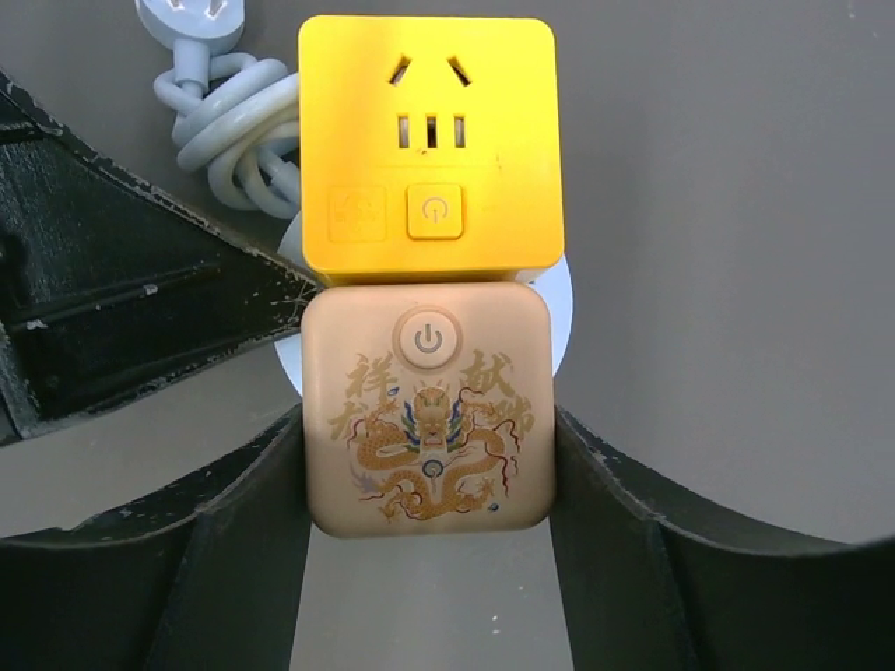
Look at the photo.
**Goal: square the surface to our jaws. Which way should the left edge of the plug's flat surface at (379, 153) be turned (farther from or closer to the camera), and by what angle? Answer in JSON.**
{"turn": "farther", "degrees": 5}

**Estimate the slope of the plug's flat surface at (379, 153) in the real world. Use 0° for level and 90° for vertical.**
1°.

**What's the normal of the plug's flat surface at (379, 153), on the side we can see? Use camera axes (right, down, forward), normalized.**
[0.10, -0.04, -0.99]

